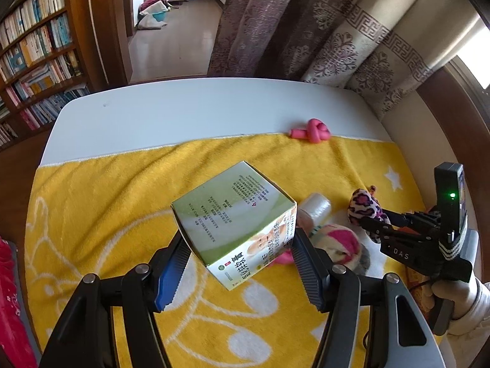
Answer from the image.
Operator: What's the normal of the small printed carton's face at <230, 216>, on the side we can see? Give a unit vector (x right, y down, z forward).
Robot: [-0.11, -0.62, -0.78]
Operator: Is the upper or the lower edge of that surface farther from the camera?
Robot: Upper
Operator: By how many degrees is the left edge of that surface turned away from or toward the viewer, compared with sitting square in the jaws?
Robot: 8° away
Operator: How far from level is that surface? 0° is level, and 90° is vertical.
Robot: 20°
